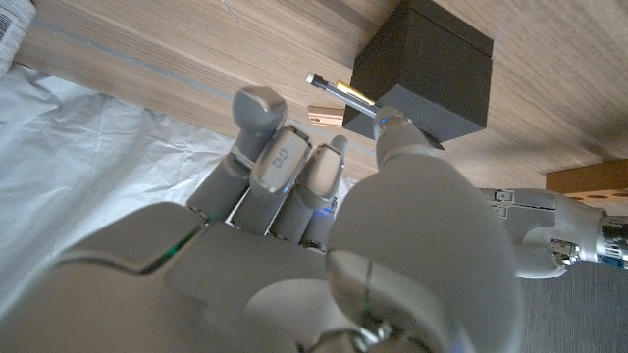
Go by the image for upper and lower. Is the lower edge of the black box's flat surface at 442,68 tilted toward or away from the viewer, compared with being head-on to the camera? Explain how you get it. Normal (right, down, forward): [0.30, -0.13, -0.95]
Result: toward
